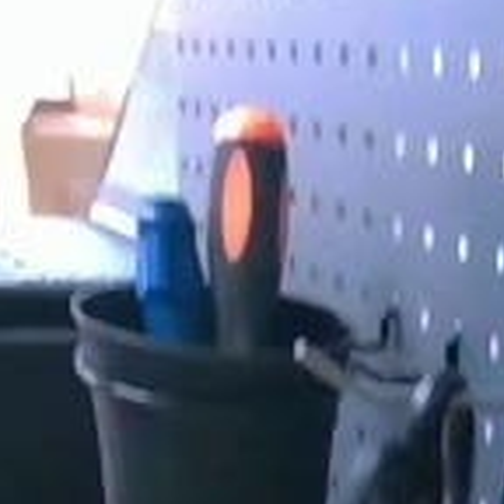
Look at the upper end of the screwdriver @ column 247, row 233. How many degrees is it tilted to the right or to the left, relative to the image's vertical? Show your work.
Ends: upper column 249, row 105; lower column 246, row 353
Result: 1 degree right
